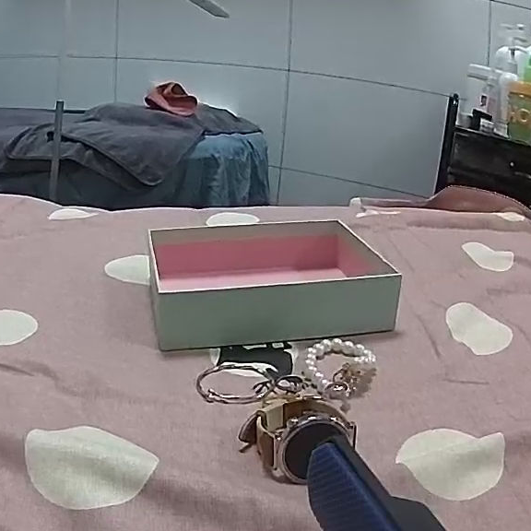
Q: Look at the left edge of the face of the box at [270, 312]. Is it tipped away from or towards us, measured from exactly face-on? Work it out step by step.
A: Normal (right, down, forward): (0.25, 0.35, -0.90)
Result: towards
